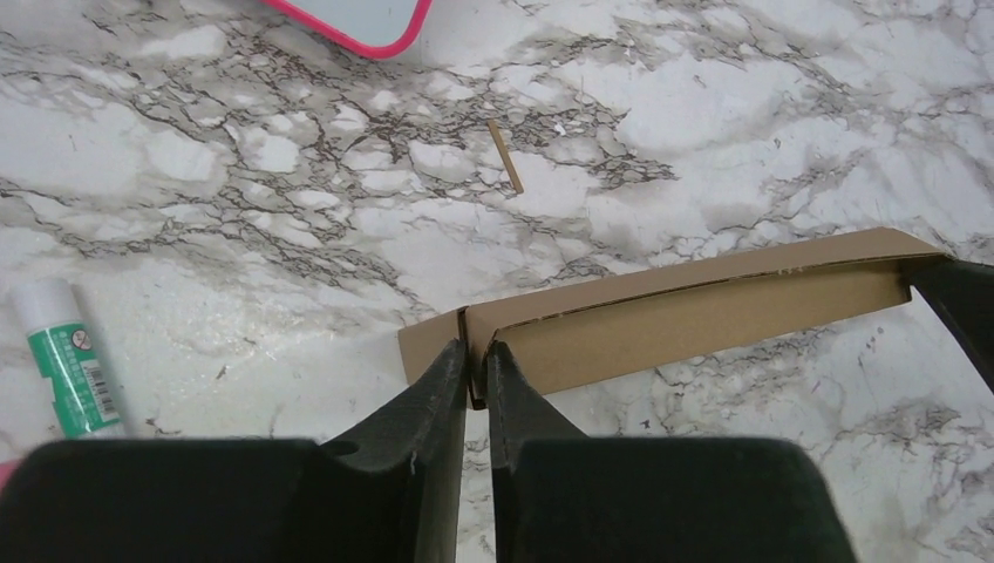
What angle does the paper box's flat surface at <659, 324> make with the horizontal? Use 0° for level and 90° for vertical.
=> 7°
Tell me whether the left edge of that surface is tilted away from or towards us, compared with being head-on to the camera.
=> towards us
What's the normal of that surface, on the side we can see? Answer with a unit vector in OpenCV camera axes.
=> (0.30, -0.04, -0.95)
